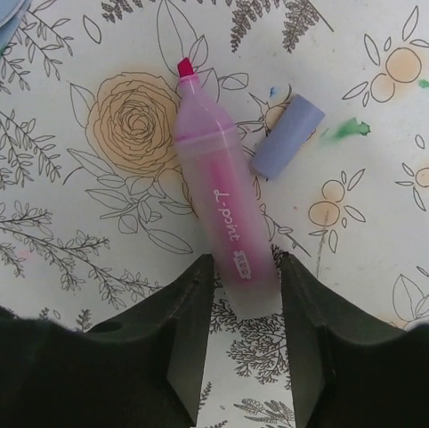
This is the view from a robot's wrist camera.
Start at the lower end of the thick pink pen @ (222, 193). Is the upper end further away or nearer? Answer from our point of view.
nearer
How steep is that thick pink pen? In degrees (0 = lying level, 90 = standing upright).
1 degree
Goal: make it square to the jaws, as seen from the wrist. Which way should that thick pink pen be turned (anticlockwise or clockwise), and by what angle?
turn it 17 degrees clockwise
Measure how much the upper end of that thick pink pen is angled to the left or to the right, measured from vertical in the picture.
17 degrees left
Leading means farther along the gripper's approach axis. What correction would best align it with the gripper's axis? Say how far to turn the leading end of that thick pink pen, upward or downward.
turn it 62 degrees down
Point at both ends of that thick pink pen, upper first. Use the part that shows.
(181, 60) and (261, 317)
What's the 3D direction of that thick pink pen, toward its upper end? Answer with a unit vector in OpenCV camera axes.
x=-0.29, y=-0.90, z=-0.32
